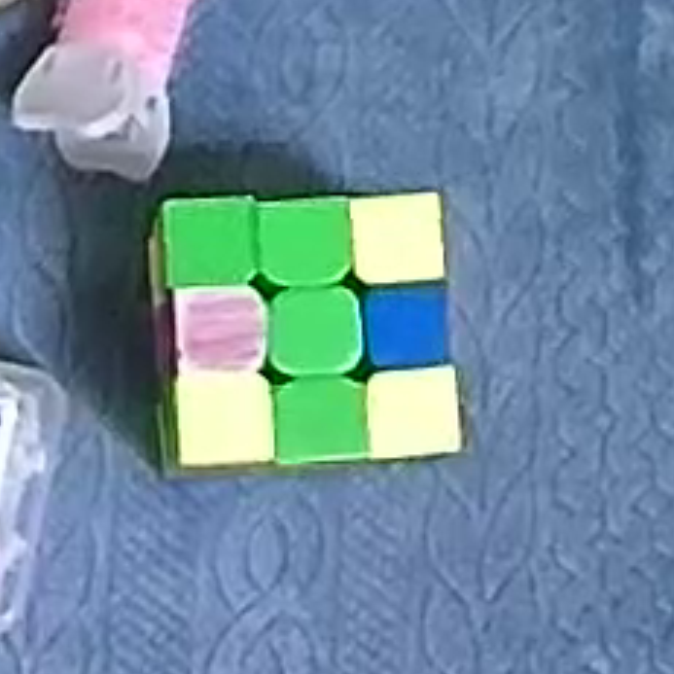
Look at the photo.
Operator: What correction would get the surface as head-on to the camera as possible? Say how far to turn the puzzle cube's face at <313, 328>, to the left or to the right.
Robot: Turn it 8° left.
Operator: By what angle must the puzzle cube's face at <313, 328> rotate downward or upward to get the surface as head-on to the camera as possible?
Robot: Turn it 2° down.
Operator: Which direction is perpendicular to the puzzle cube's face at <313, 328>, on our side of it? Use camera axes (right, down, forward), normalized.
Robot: (0.14, -0.03, -0.99)
